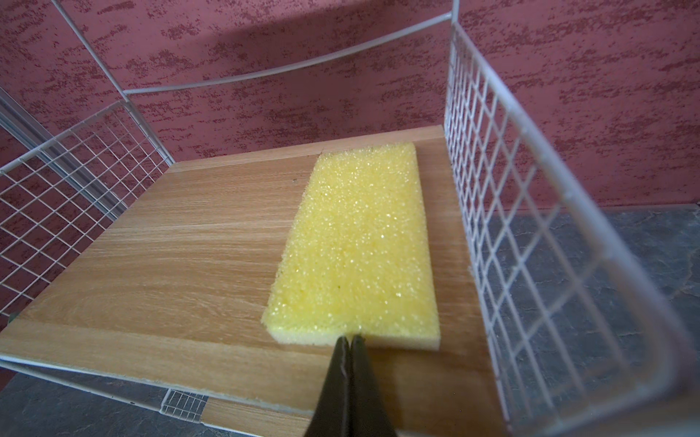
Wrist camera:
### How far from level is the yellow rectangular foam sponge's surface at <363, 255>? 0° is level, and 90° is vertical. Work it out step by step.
Normal (right, down, forward): x=-0.22, y=-0.65, z=-0.72
Up: x=-0.22, y=-0.68, z=-0.70
Result: 2 deg

